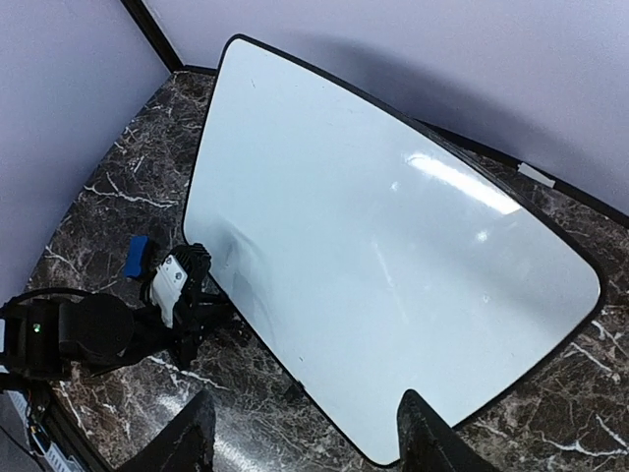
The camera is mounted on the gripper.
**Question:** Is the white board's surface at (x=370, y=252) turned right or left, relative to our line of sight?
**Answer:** Left

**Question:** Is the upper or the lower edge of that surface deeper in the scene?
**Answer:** Lower

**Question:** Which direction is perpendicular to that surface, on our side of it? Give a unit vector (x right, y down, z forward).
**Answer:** [-0.64, 0.19, -0.74]

